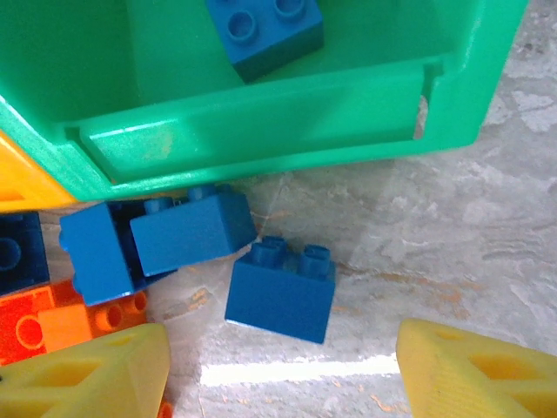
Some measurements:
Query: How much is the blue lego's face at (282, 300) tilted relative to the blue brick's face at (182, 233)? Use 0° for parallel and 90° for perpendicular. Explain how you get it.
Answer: Normal (right, down, forward): [-0.15, 0.03, -0.99]
Other normal: [-0.15, 0.05, -0.99]
Result: 1°
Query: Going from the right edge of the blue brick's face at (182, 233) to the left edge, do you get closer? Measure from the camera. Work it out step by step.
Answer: Normal (right, down, forward): [-0.15, 0.05, -0.99]
Result: No
